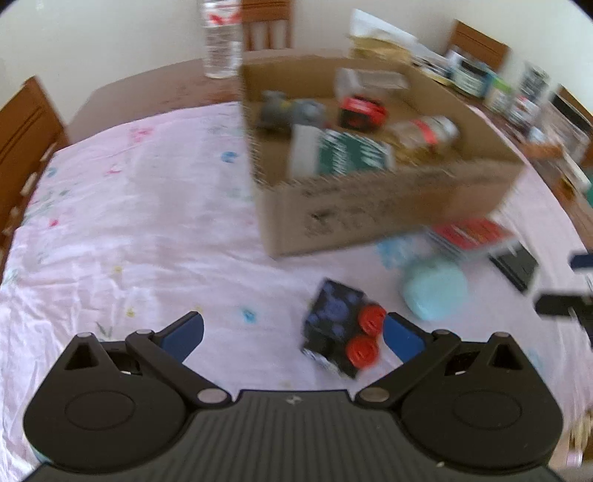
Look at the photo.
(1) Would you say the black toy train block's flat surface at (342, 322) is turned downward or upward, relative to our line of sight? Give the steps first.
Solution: Normal (right, down, forward): x=-0.10, y=-0.48, z=-0.87
Result: Up
